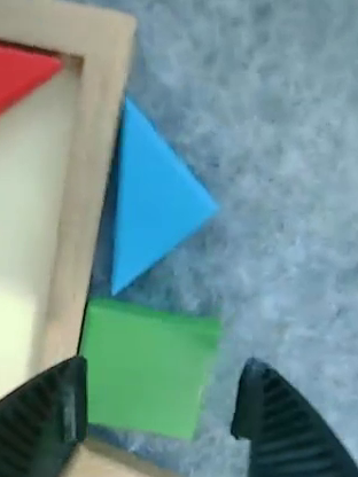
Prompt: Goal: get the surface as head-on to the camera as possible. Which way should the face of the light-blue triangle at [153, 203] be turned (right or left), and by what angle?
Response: turn it 2 degrees left

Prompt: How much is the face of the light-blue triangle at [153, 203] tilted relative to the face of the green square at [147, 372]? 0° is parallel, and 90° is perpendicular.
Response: 2 degrees

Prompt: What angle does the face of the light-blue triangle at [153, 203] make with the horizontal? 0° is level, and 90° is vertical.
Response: 1 degree

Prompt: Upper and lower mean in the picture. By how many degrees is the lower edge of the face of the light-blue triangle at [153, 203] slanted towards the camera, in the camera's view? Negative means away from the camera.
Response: -10

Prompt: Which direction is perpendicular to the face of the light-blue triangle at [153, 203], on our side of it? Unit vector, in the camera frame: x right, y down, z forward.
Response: (0.09, 0.24, -0.97)

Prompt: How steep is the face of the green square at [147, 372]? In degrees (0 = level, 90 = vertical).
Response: 2 degrees

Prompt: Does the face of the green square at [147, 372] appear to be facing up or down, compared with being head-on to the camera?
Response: down

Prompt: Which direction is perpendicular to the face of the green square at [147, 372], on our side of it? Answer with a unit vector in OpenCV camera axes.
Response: (0.07, 0.26, -0.96)

